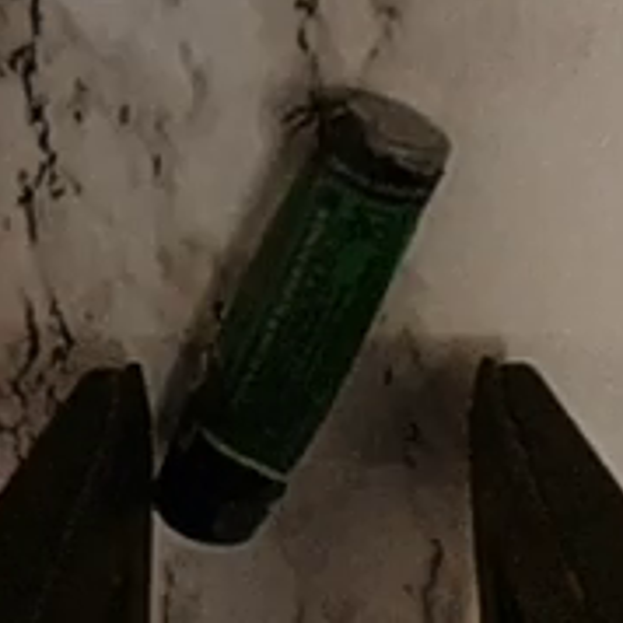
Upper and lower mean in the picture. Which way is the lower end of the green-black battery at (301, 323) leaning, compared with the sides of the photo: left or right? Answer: Left
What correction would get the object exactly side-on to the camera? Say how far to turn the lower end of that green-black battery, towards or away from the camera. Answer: Turn it 29 degrees towards the camera
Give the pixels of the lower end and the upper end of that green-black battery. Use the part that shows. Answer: (193, 540) and (403, 104)
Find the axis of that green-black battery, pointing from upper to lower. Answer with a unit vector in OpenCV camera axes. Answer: x=-0.38, y=0.81, z=0.45
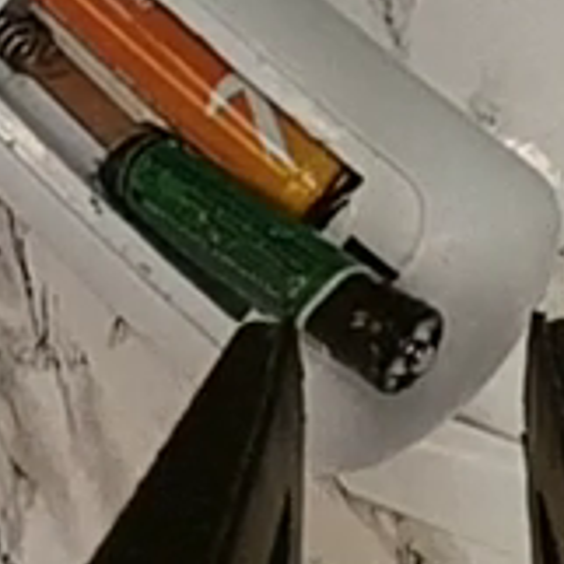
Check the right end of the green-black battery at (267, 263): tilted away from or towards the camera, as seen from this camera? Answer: Towards
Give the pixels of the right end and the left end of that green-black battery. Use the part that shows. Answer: (432, 361) and (107, 158)
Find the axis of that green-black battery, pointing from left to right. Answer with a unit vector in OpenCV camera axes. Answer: x=0.83, y=0.53, z=-0.16
